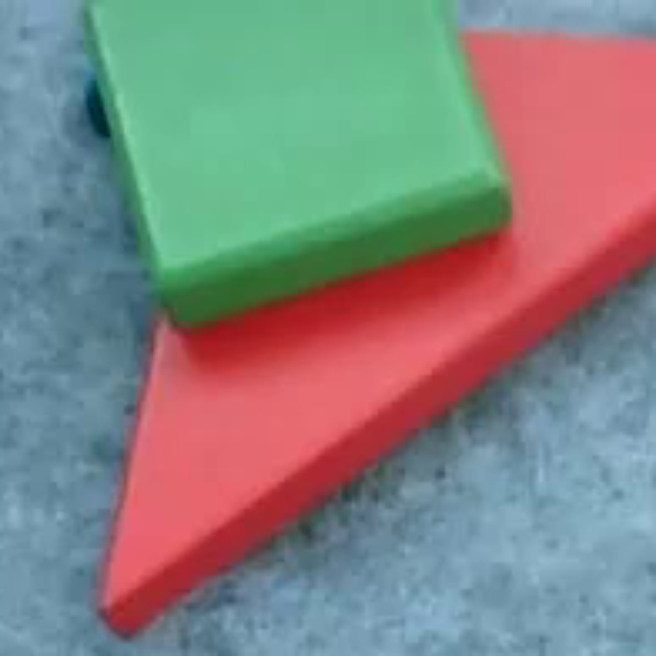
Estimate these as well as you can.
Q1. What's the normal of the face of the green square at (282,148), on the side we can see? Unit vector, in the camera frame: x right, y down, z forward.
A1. [-0.19, -0.50, -0.84]

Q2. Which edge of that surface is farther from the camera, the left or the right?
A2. left

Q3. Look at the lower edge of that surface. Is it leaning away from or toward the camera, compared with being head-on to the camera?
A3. toward

